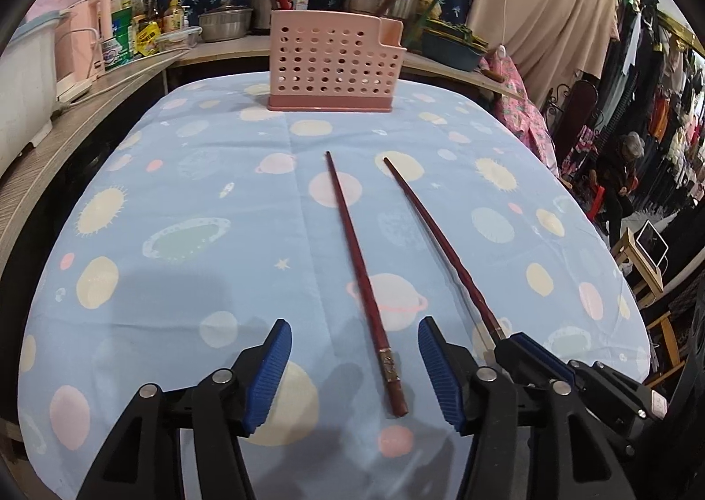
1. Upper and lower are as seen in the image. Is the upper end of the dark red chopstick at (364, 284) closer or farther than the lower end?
farther
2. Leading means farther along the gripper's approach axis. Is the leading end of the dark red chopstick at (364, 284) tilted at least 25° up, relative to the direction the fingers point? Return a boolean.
true
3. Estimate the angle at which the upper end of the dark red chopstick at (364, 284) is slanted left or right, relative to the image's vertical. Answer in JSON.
{"direction": "left", "degrees": 16}
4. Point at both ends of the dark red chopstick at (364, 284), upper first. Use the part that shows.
(326, 151) and (401, 416)
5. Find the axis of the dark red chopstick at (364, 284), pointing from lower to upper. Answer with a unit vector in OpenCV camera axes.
[-0.22, -0.78, 0.58]
